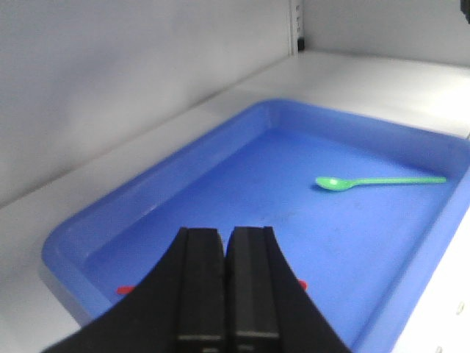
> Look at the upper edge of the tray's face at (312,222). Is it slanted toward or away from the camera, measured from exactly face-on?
Away.
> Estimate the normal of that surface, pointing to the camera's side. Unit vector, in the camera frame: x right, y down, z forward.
(-0.13, -0.81, -0.57)
